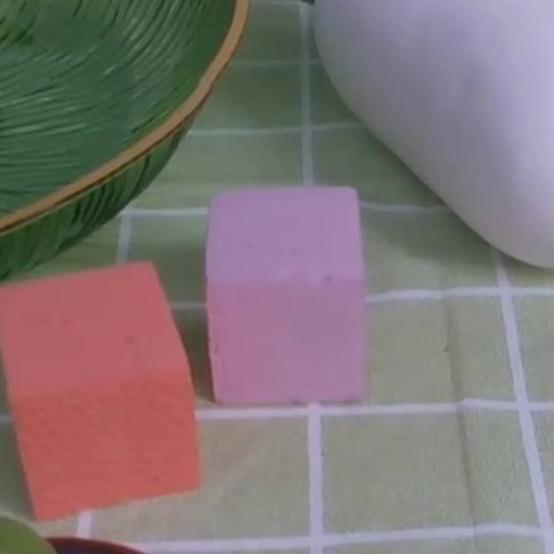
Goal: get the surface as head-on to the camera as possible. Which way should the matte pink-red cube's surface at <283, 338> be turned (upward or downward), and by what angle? Turn it up by 40°
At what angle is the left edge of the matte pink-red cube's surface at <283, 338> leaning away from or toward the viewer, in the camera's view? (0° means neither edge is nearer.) Toward by 2°
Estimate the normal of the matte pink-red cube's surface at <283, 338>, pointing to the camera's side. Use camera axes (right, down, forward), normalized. x=0.02, y=0.60, z=-0.80
